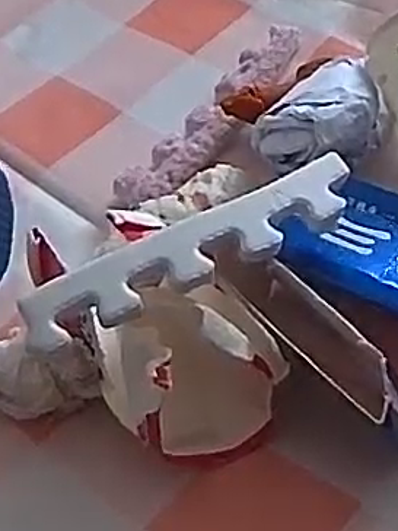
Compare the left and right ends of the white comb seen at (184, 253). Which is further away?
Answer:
The right end.
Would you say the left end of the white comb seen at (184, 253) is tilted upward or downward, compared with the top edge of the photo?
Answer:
Downward.
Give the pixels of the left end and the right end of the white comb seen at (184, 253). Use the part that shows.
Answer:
(15, 325) and (350, 173)
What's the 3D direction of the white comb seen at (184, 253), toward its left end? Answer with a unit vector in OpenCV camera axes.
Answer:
[-0.85, 0.42, -0.32]
